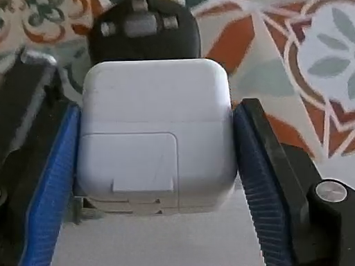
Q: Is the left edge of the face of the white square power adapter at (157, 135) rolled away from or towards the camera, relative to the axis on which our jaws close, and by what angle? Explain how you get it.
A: Normal (right, down, forward): (0.03, -0.43, -0.90)
Line between the fingertips: (1.00, -0.01, 0.06)
Result: 1 degree away from the camera.
